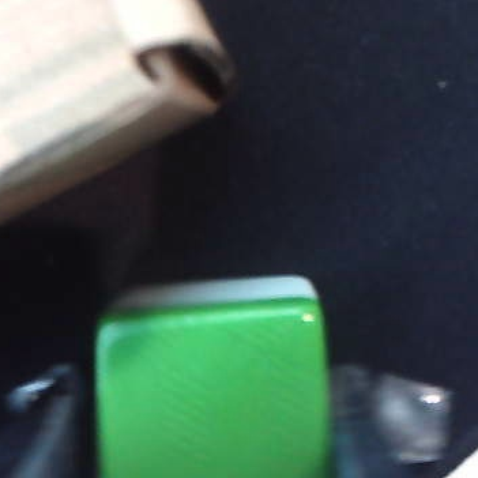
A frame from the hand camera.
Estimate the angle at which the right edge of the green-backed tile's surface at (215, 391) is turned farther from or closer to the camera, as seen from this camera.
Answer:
6 deg closer.
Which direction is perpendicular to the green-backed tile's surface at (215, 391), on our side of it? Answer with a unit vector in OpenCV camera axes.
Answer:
(-0.07, 0.05, -1.00)
